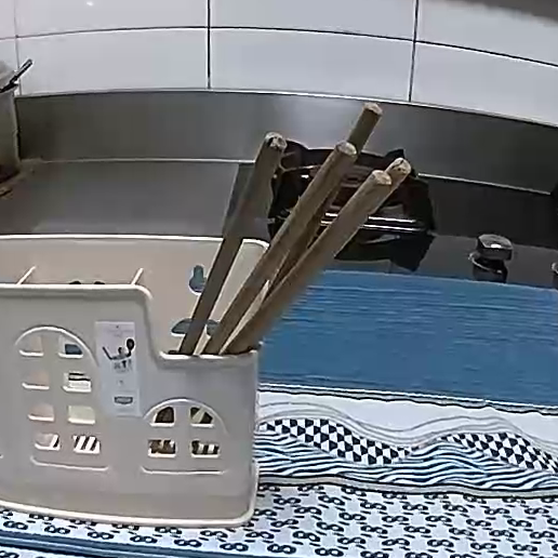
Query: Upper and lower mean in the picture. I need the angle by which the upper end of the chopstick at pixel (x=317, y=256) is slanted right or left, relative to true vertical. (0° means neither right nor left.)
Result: 28° right
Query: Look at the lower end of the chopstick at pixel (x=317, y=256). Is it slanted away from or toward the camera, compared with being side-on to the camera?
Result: away from the camera
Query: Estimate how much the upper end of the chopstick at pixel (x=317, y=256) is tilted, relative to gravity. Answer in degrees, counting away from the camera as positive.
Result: -23
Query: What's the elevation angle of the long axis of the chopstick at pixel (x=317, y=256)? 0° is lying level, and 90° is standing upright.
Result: 56°
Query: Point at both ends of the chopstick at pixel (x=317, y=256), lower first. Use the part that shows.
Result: (x=230, y=356) and (x=403, y=158)
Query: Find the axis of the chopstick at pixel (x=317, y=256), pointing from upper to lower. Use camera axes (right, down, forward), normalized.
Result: (-0.46, 0.56, 0.69)
